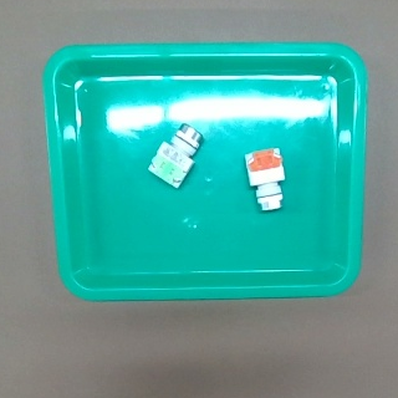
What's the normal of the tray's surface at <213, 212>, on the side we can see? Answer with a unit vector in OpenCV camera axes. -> x=-0.03, y=0.02, z=-1.00
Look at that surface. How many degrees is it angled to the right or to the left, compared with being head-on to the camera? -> 0°
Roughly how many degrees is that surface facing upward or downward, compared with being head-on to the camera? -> 3° downward
